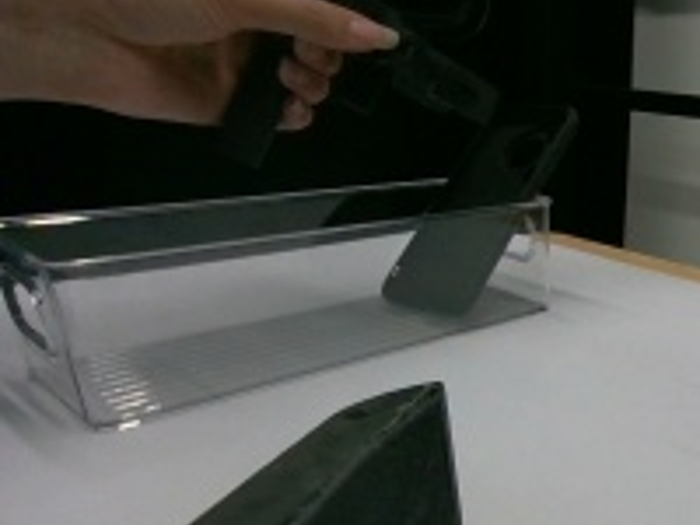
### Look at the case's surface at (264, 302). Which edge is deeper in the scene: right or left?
Right.

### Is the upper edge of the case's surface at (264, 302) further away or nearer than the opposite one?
Nearer.

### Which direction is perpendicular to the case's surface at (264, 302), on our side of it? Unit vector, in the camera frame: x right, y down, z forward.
x=0.47, y=0.24, z=-0.85

